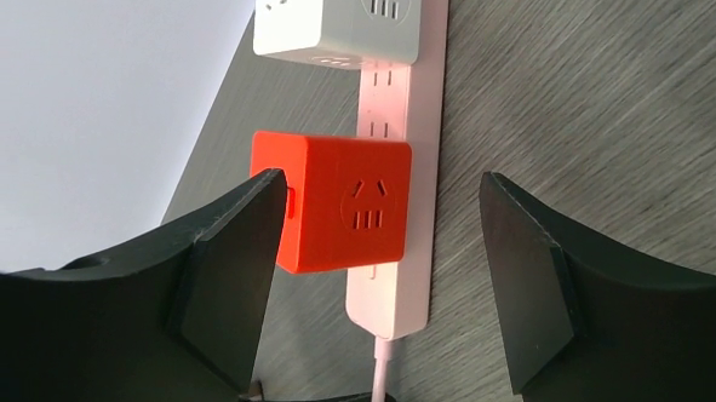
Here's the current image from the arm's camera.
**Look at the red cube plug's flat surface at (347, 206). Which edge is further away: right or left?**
Right.

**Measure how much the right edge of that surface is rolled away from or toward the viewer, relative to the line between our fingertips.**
Away by 40°.

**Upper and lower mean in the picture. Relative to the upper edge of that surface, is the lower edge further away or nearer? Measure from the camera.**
Further away.

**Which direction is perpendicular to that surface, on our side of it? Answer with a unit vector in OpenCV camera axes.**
[0.59, 0.20, -0.78]

